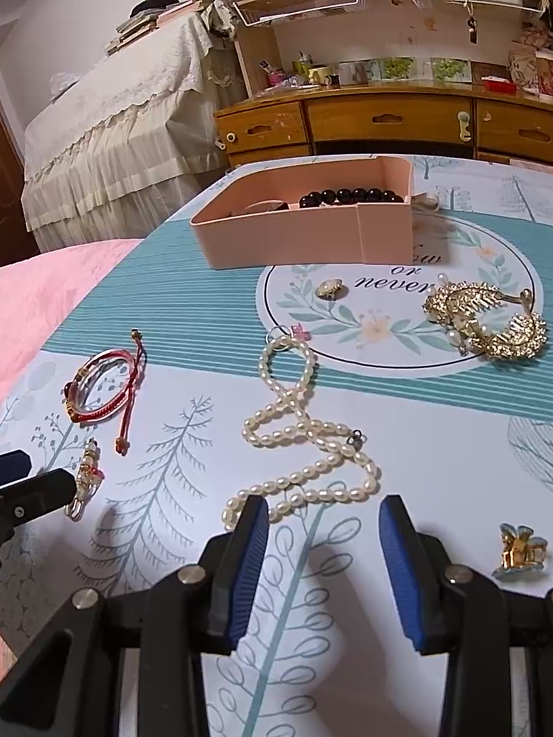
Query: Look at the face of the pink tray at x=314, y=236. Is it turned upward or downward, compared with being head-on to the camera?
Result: Down.
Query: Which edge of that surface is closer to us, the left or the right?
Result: Right.
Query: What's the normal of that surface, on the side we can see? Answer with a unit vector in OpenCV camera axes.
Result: [-0.30, 0.75, -0.59]
